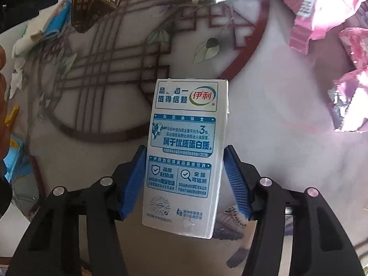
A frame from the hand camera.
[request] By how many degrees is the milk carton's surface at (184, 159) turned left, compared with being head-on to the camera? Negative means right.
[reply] 15
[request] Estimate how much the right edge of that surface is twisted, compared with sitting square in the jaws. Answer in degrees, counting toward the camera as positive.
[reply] 15
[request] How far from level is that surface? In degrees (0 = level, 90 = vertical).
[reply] 1°
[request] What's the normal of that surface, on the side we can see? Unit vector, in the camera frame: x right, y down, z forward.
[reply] (-0.26, -0.04, -0.97)
